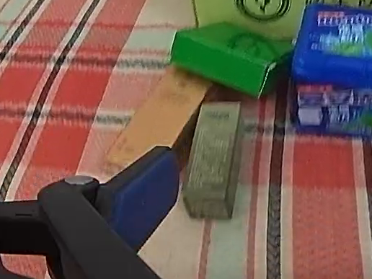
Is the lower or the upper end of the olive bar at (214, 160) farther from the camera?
Upper.
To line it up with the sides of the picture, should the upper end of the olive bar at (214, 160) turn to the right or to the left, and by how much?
Turn it 8° left.
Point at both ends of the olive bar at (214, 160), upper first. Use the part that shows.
(222, 99) and (206, 220)
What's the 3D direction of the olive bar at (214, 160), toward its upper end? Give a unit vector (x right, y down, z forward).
x=0.16, y=-0.80, z=0.58
